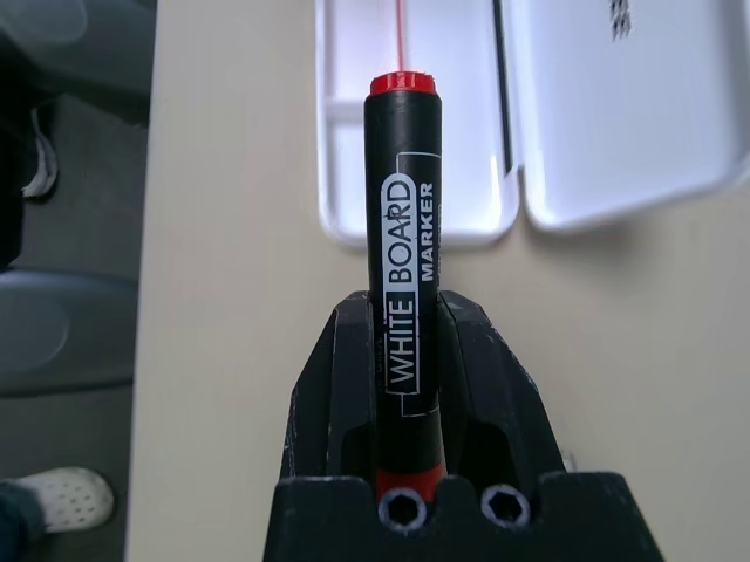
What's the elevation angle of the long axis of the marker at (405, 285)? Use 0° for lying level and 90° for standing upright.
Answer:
13°
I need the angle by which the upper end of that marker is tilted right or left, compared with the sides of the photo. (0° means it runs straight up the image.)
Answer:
left by 2°
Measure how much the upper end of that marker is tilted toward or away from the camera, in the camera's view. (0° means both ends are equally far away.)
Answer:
toward the camera by 8°
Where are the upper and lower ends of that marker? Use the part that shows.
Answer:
(397, 72) and (413, 501)
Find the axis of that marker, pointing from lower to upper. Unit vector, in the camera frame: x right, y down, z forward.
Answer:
(-0.04, -0.99, -0.10)
